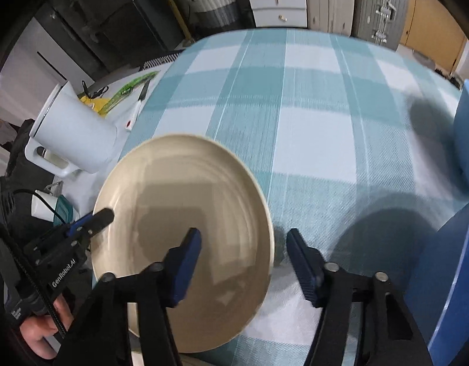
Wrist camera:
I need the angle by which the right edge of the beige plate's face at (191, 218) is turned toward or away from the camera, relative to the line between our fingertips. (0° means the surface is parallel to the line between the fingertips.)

toward by 13 degrees

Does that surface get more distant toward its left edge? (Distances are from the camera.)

yes

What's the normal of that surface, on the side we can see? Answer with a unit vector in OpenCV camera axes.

[-0.27, -0.28, -0.92]

